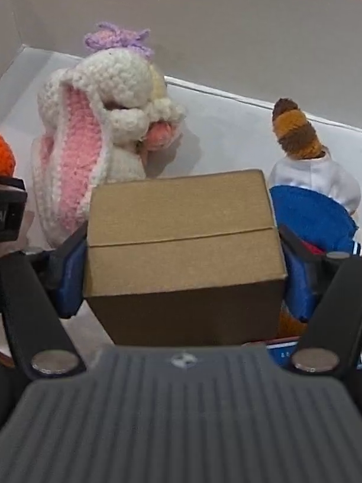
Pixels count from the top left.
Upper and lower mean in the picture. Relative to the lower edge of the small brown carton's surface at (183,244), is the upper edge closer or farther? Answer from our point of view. farther
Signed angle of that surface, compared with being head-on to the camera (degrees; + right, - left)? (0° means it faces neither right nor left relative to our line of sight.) -8
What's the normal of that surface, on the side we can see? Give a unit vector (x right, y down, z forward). x=-0.12, y=-0.47, z=-0.87
